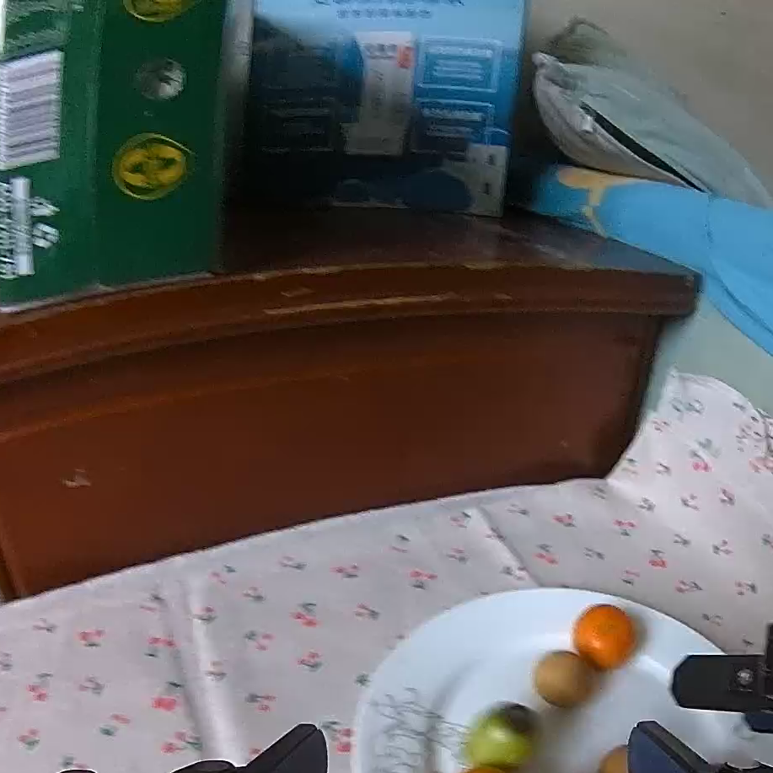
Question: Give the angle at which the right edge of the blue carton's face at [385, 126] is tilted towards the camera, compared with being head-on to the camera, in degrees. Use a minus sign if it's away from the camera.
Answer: 7

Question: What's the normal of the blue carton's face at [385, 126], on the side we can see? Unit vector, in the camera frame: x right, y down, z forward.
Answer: (-0.11, 0.38, -0.92)

